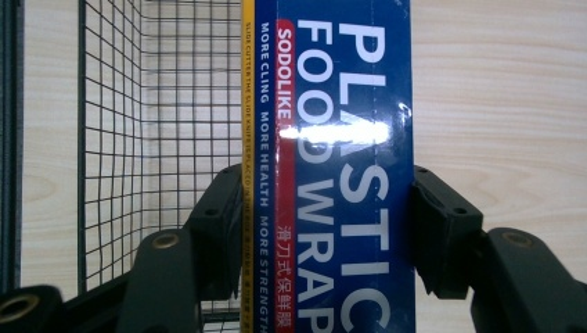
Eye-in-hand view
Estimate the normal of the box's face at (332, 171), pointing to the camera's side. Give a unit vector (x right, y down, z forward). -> x=0.12, y=-0.08, z=-0.99
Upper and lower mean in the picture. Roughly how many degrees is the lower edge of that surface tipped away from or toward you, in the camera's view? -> toward by 4 degrees
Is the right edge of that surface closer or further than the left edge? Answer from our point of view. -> further
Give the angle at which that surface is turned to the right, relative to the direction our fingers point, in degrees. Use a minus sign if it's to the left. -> 8
